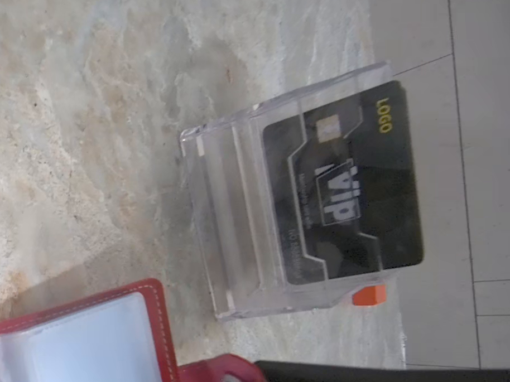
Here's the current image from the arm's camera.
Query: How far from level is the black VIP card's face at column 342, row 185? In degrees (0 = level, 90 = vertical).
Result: 58°
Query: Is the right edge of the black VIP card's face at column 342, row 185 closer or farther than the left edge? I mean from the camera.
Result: farther
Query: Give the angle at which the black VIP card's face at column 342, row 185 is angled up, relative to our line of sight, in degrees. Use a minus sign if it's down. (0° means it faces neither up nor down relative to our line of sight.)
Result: 1
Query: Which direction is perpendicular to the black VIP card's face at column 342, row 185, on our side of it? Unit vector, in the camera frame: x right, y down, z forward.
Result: (0.21, -0.02, -0.98)
